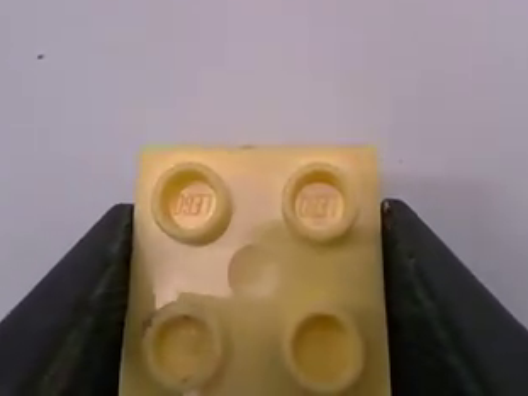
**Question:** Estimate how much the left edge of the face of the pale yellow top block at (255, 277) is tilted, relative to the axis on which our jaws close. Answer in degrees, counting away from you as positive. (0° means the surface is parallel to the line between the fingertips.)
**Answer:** 0

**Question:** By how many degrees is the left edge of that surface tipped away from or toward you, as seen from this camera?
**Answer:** Away from me by 1°

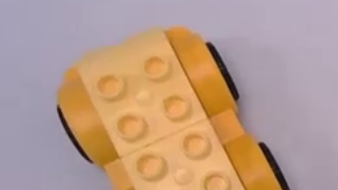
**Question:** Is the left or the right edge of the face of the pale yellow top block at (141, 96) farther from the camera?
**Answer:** The left edge

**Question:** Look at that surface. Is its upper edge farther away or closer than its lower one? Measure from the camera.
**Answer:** Farther away

